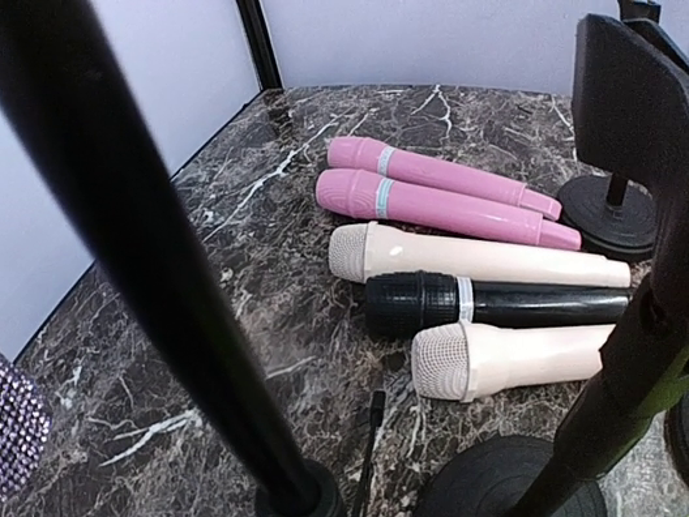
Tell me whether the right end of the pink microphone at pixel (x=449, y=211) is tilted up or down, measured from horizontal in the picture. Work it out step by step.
Ends: right (x=581, y=241); left (x=316, y=189)
Result: Down

